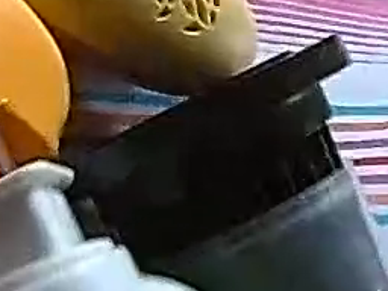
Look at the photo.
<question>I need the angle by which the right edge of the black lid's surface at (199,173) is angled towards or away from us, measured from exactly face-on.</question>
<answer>15 degrees away from us</answer>
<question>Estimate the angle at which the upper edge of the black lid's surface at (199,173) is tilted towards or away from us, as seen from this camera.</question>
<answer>3 degrees towards us</answer>
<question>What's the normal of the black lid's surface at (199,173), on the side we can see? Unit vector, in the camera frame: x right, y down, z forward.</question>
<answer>(0.25, 0.02, -0.97)</answer>
